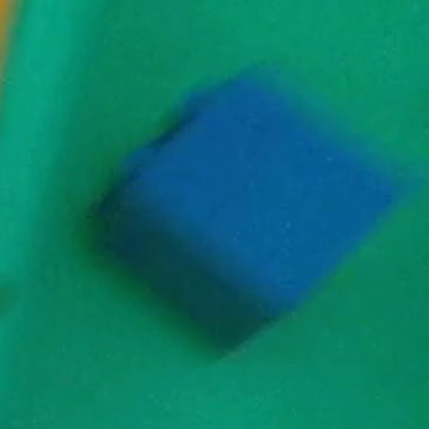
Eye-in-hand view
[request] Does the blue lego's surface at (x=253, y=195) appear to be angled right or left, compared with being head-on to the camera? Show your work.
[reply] Normal (right, down, forward): x=0.31, y=-0.36, z=-0.88
Result: Right.
